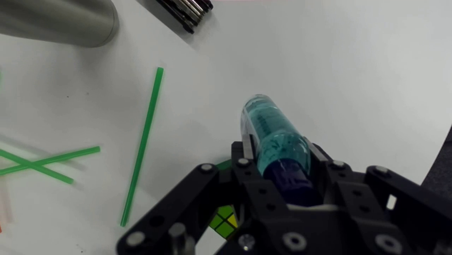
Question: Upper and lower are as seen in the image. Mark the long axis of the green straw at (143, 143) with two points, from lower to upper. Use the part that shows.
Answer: (123, 226) and (161, 67)

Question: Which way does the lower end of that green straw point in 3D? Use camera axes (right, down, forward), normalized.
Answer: [-0.30, 0.92, 0.24]

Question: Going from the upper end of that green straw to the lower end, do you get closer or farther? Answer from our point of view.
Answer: farther

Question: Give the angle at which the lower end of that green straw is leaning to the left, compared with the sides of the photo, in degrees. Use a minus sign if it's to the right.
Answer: 14

